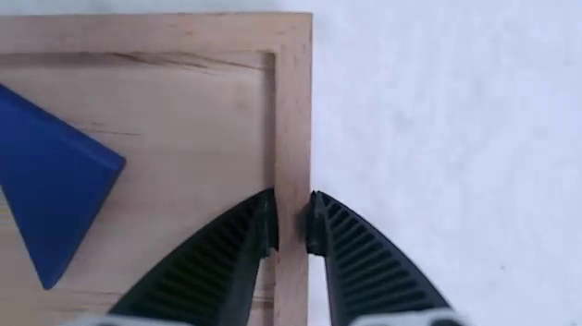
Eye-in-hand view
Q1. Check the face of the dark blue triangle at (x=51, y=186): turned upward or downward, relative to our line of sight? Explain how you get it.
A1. Normal (right, down, forward): x=0.01, y=0.24, z=-0.97
Result: Downward

